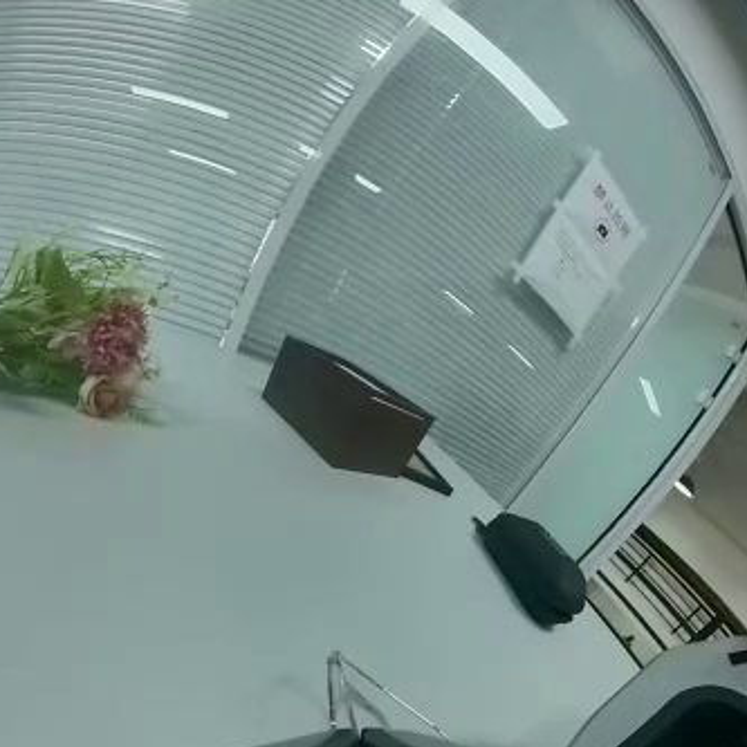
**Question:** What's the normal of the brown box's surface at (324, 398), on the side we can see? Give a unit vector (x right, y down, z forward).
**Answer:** (-0.64, -0.34, -0.69)

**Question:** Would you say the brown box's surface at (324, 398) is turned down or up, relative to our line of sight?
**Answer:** Up.

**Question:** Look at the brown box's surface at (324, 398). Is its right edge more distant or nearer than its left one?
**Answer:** Nearer.

